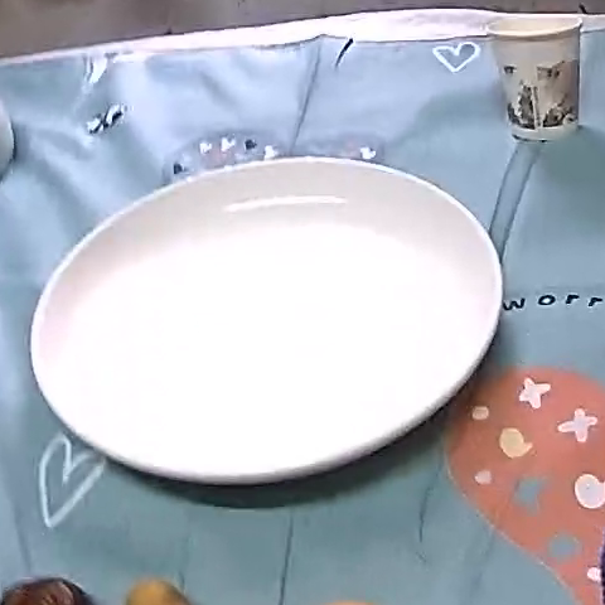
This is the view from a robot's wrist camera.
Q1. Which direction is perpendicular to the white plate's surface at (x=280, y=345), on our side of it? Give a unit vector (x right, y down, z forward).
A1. (-0.14, -0.74, -0.66)

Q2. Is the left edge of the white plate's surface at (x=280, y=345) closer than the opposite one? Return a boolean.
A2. false

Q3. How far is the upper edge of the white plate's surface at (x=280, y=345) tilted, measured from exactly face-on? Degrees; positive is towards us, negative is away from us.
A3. -46

